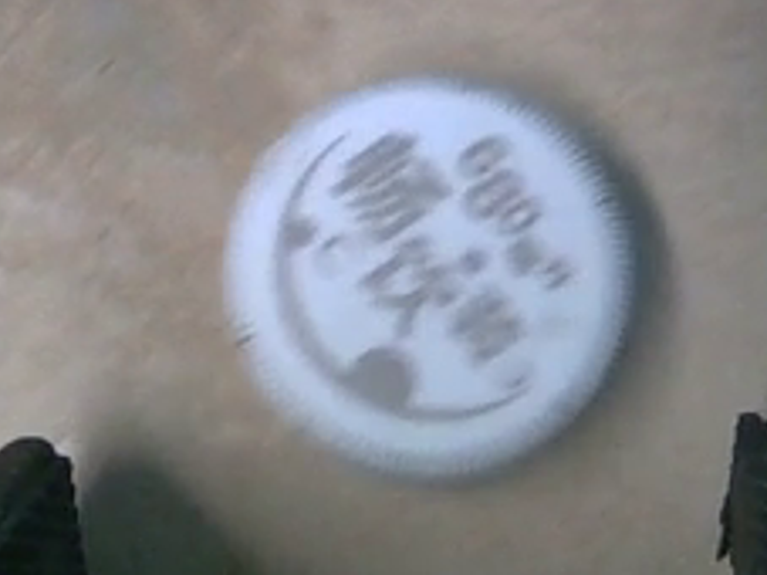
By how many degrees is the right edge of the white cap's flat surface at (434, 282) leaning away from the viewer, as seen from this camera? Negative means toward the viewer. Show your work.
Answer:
Normal (right, down, forward): (0.01, -0.14, -0.99)
Result: 2
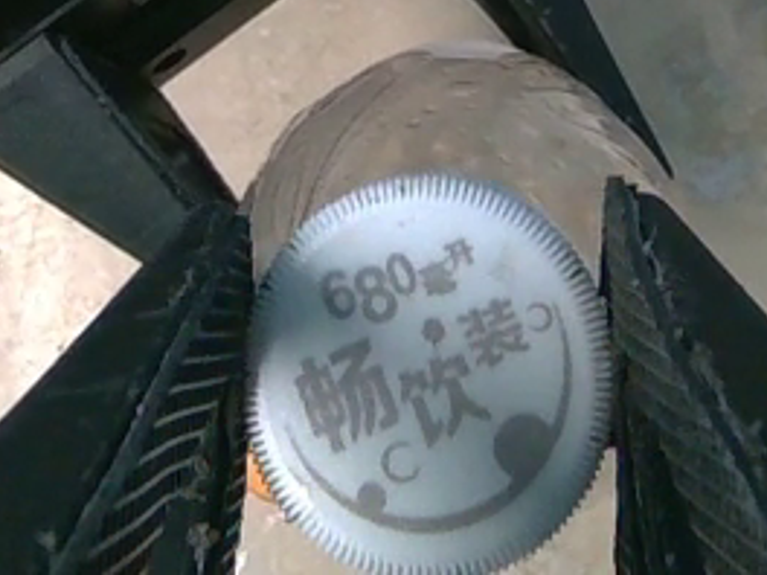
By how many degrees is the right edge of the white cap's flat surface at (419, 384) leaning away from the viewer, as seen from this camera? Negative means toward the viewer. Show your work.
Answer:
Normal (right, down, forward): (-0.05, 0.15, -0.99)
Result: -1
